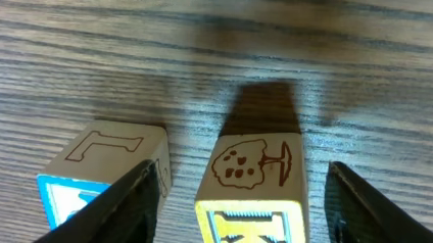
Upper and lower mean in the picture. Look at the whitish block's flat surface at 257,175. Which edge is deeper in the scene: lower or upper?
upper
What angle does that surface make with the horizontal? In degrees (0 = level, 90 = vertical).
89°
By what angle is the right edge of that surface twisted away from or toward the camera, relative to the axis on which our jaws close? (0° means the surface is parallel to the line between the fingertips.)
toward by 7°
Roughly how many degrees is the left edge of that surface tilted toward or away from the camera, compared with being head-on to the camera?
away by 8°
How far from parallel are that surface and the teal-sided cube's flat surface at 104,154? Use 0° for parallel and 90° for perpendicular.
8°
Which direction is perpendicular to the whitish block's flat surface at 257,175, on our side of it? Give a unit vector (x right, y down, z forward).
x=-0.15, y=-0.83, z=-0.54
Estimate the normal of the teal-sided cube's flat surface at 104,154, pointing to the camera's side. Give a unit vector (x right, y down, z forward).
x=-0.02, y=-0.84, z=-0.54
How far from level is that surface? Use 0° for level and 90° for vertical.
89°
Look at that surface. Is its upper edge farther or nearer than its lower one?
farther
